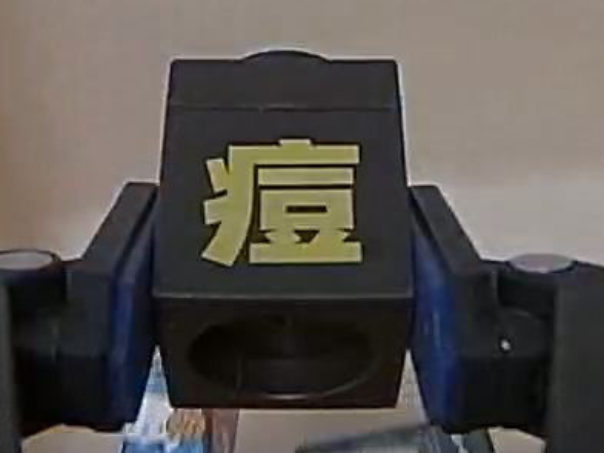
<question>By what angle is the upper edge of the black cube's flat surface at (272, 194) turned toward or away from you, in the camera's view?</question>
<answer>38° away from me</answer>
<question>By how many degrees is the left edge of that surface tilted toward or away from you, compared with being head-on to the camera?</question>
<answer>1° away from me</answer>
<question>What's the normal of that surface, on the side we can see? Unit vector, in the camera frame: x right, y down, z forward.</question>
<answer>(0.00, -0.59, -0.81)</answer>
